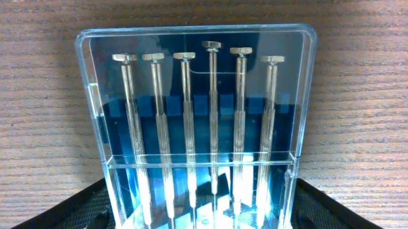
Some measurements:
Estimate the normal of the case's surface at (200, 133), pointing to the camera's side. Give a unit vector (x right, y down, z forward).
(-0.01, 0.26, -0.97)
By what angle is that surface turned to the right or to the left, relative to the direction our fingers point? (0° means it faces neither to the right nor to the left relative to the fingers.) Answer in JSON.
{"direction": "none", "degrees": 0}
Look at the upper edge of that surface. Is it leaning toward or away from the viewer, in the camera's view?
Toward.
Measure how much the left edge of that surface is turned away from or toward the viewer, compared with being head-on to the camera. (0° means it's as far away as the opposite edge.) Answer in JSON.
{"direction": "away", "degrees": 2}
